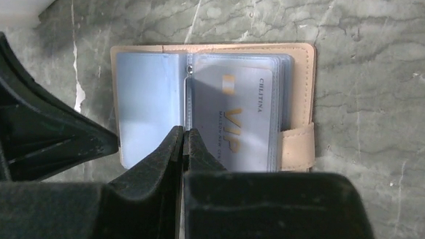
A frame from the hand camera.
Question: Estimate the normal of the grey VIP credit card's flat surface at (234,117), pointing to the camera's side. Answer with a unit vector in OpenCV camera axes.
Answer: (-0.61, 0.23, -0.76)

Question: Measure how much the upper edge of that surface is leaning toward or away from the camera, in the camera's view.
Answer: Toward by 16 deg

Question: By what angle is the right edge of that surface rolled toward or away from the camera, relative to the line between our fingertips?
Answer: Toward by 40 deg

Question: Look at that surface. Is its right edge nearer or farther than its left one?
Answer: Nearer

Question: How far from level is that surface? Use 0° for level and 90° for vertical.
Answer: 5 deg

